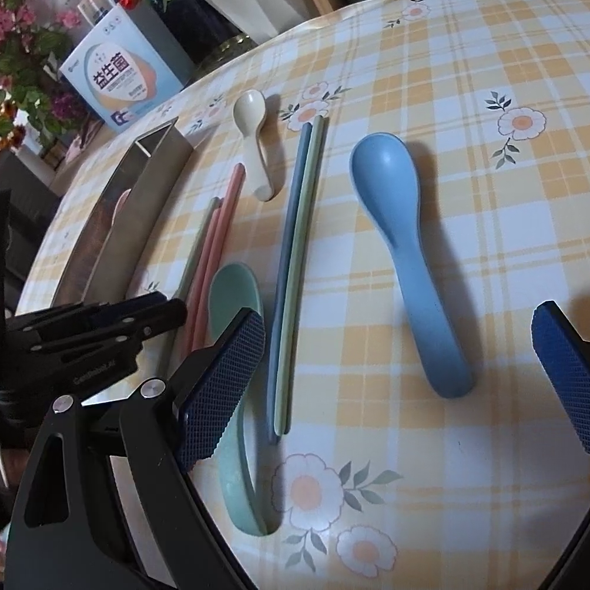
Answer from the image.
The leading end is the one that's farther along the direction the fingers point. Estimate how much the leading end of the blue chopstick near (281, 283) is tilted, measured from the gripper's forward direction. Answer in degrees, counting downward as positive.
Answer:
-38
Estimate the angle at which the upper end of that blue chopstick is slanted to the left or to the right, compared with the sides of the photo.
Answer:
7 degrees to the right
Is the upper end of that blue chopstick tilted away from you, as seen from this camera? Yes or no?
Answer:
Yes
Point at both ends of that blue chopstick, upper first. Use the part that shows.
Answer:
(308, 122) and (269, 444)
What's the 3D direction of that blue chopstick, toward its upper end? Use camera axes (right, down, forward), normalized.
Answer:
(0.10, -0.90, 0.42)
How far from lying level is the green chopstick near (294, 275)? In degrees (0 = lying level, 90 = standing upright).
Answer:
0 degrees
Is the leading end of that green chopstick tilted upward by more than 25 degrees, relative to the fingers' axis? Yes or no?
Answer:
Yes
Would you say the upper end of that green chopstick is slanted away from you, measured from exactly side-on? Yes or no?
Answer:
Yes
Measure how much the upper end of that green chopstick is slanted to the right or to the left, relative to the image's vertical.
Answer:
7 degrees to the right
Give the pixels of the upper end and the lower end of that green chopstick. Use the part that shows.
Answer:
(322, 116) and (280, 435)
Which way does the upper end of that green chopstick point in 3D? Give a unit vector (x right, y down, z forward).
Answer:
(0.12, -0.91, 0.39)
